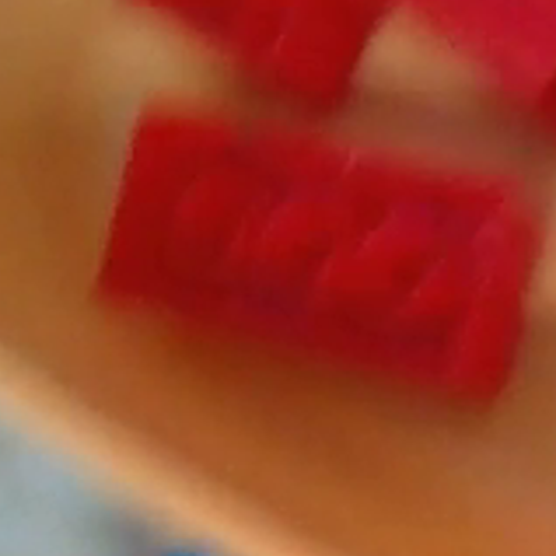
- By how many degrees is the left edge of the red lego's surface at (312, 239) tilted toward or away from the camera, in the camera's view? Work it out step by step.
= Normal (right, down, forward): x=-0.43, y=-0.13, z=-0.89
Result: 25° away
